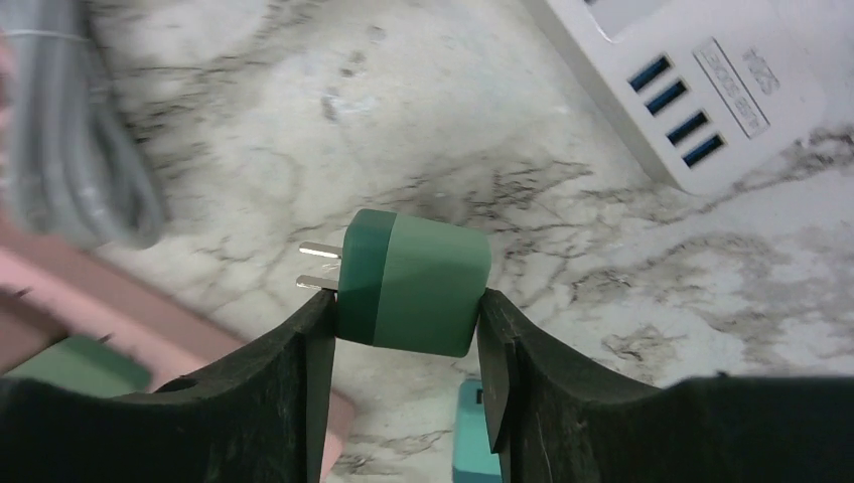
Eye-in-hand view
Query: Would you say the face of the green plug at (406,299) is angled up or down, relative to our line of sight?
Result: Down
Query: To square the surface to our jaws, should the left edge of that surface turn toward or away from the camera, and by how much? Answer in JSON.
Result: {"turn": "none", "degrees": 0}
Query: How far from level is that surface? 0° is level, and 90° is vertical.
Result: 8 degrees
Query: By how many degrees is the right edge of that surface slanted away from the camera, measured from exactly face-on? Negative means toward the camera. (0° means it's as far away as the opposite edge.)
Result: -3
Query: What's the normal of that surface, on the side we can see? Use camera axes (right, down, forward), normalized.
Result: x=0.00, y=0.25, z=-0.97
